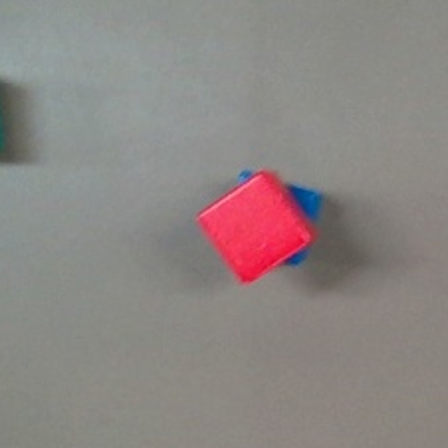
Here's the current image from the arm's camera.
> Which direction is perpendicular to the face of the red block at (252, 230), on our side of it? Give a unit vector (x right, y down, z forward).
[-0.21, 0.03, -0.98]
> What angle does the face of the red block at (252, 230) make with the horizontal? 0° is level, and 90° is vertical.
1°
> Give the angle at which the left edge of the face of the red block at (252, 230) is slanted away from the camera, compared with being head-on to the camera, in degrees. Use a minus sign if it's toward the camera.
10
